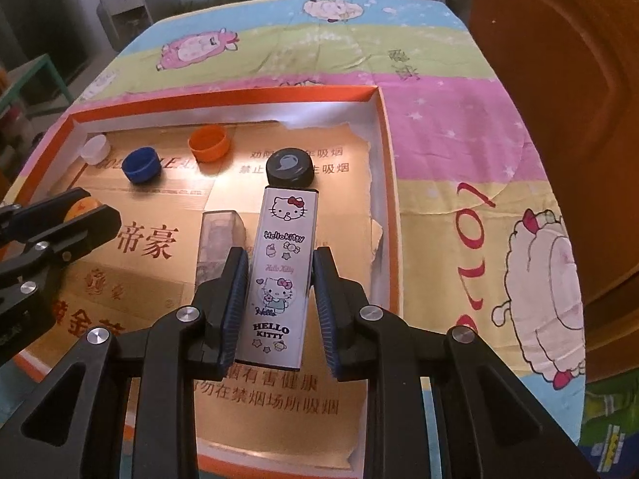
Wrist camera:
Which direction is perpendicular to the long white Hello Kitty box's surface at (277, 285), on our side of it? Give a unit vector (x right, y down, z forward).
(0.06, -0.37, -0.93)
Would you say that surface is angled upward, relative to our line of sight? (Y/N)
Y
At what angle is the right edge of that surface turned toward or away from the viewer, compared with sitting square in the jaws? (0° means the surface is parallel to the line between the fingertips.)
Toward by 3 degrees
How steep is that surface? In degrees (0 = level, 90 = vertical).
8 degrees
